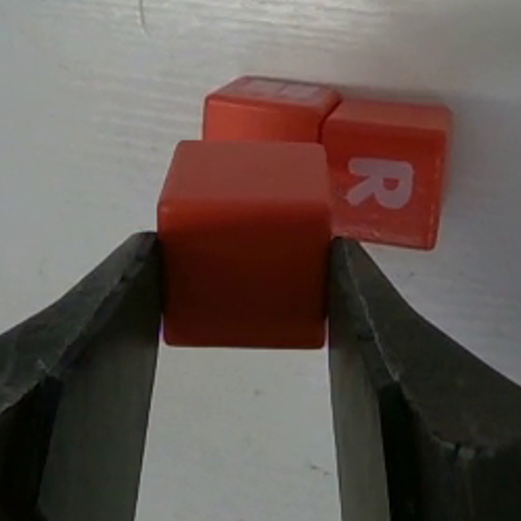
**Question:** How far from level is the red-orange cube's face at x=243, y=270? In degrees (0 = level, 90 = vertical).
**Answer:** 15°

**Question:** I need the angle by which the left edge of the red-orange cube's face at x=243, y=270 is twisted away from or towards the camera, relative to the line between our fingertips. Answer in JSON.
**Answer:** {"direction": "towards", "degrees": 1}

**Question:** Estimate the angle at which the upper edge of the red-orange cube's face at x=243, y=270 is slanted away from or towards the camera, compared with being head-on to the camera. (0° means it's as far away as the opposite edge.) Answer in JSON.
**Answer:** {"direction": "towards", "degrees": 26}

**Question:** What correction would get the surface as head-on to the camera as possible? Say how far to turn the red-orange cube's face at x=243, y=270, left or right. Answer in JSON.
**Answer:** {"turn": "right", "degrees": 2}

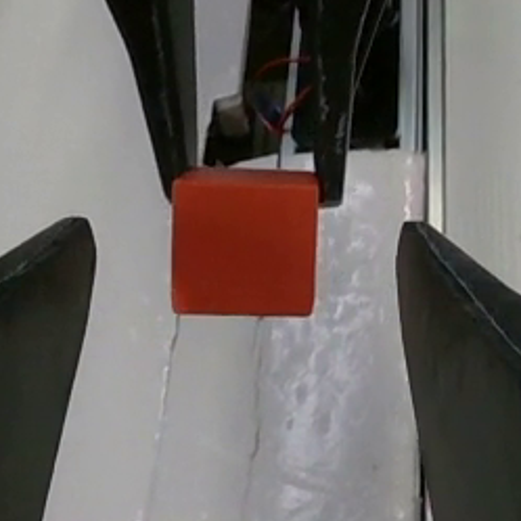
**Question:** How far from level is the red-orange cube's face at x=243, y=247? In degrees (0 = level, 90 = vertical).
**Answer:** 37°

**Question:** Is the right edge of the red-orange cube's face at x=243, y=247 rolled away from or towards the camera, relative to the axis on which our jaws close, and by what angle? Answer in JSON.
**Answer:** {"direction": "towards", "degrees": 1}

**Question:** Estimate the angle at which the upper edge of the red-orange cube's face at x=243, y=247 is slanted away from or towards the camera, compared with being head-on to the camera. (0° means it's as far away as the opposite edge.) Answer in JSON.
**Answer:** {"direction": "towards", "degrees": 11}

